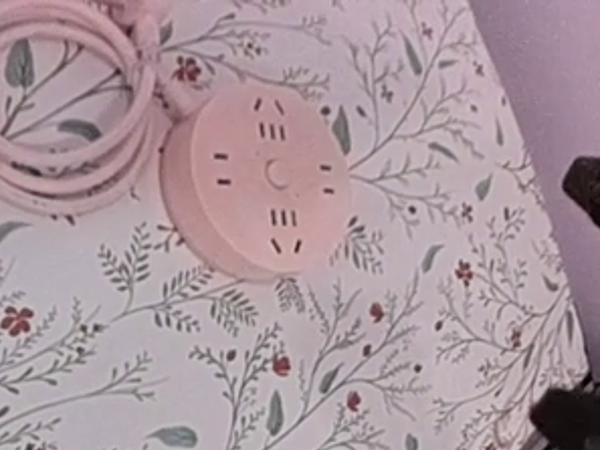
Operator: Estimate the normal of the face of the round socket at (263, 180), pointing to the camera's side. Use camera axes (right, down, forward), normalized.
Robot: x=0.65, y=-0.20, z=-0.74
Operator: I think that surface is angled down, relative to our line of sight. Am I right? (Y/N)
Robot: N
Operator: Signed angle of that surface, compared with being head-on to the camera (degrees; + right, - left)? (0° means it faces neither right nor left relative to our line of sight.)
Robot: 39
